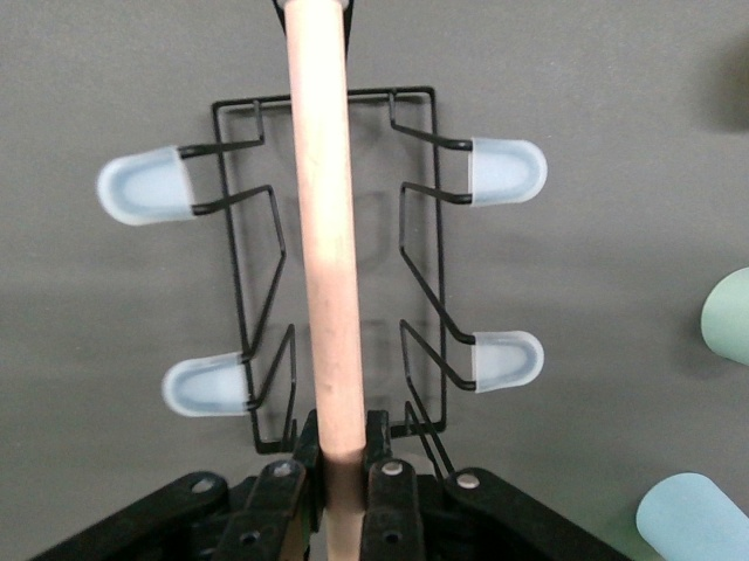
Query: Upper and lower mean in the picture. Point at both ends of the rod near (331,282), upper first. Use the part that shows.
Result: (314,0) and (349,560)
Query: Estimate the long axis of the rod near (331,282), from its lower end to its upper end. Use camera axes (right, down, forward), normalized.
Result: [-0.04, -0.97, -0.22]
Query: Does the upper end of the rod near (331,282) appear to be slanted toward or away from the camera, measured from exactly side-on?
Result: toward
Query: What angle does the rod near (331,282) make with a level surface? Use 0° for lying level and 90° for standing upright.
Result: 1°
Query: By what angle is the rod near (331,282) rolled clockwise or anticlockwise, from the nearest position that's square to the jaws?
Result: 1° anticlockwise
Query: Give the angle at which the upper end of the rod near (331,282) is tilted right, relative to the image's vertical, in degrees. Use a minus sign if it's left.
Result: -4
